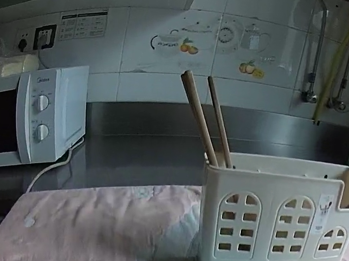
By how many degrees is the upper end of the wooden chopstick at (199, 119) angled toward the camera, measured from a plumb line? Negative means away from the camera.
5
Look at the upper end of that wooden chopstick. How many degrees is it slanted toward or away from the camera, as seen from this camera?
14° toward
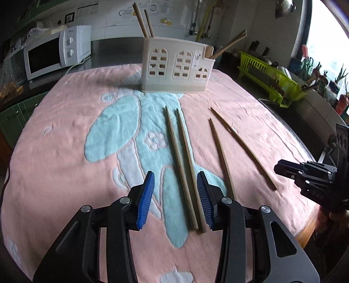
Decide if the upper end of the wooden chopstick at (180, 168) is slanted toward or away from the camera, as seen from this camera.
away
